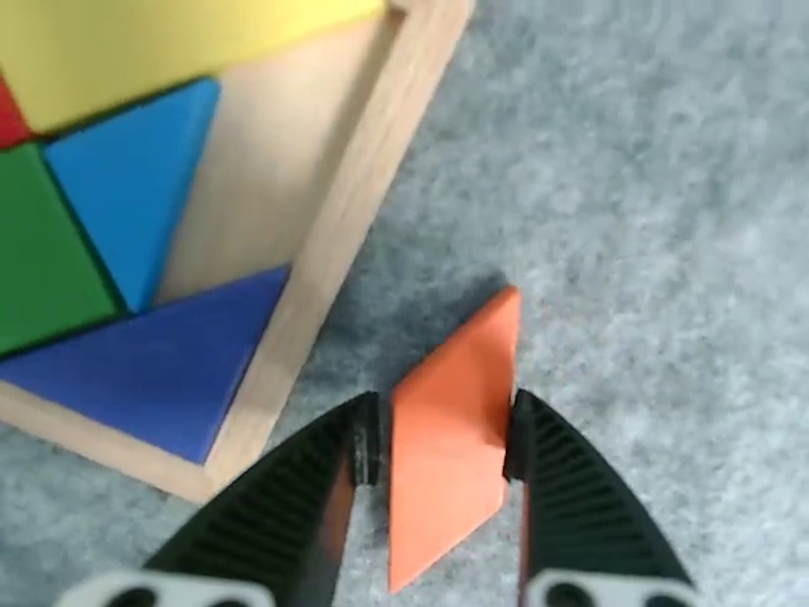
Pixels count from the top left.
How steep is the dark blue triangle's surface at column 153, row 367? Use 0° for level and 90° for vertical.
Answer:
1°
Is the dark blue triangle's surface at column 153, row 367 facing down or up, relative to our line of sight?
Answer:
Down
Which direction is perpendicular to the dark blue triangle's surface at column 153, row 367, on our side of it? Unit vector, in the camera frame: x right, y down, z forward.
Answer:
[-0.02, 0.27, -0.96]
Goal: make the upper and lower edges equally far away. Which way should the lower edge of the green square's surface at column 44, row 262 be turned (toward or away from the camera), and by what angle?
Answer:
Turn it toward the camera by 14°
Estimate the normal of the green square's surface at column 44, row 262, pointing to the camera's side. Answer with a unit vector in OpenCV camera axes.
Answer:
[-0.04, 0.26, -0.96]
